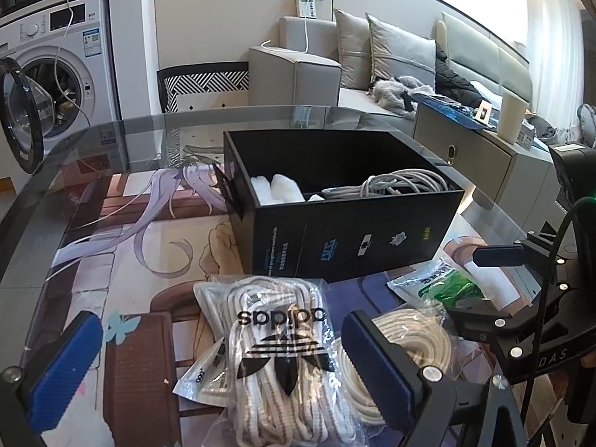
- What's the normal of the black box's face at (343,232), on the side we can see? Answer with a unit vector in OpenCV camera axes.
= x=0.34, y=0.60, z=-0.73
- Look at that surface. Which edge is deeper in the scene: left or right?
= The right edge
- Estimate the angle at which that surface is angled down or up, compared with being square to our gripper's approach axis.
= Down by 23 deg
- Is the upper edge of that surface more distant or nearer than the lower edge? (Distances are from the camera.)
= Nearer
